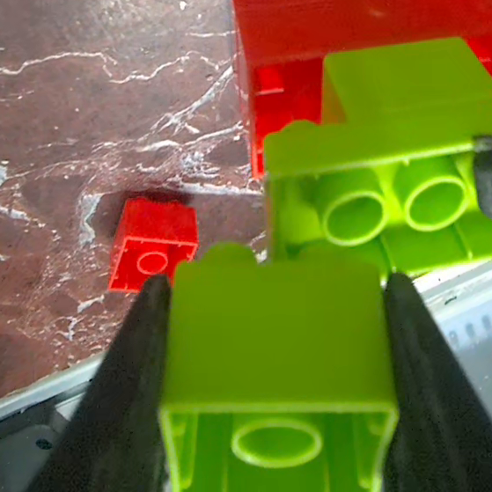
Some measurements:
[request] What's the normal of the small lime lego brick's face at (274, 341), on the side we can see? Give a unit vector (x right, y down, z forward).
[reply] [-0.04, -0.50, -0.87]
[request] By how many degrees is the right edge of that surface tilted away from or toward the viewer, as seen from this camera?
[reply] toward the viewer by 1 degree
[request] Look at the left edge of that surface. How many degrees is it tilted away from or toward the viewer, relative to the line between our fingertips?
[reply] 0 degrees
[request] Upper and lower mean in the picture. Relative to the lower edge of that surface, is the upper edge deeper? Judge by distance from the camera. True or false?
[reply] true
